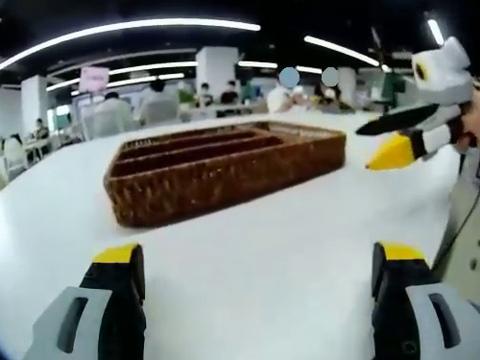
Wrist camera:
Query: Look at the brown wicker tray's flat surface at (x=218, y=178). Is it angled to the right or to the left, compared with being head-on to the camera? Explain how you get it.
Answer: Normal (right, down, forward): (0.46, 0.28, -0.84)
Result: To the right
